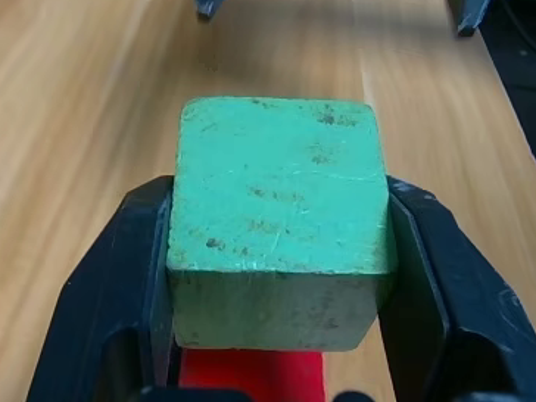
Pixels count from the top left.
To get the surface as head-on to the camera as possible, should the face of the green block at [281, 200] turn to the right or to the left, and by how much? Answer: Turn it 8° to the left.
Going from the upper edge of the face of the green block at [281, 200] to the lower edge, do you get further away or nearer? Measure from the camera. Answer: Nearer.
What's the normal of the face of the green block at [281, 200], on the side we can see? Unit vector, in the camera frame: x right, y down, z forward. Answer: x=0.10, y=-0.55, z=-0.83
